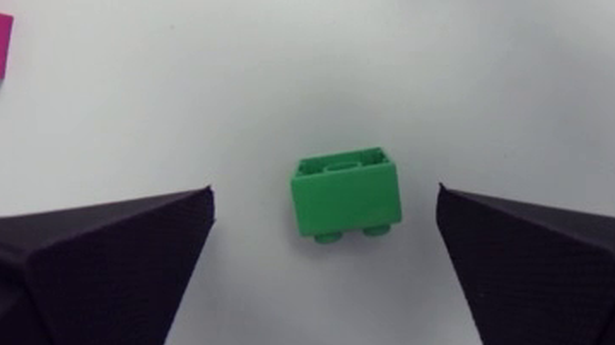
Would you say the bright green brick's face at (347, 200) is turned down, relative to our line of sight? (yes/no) Yes.
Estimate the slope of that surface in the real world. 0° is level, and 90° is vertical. 3 degrees.
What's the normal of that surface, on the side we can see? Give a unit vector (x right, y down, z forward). x=-0.10, y=0.27, z=-0.96
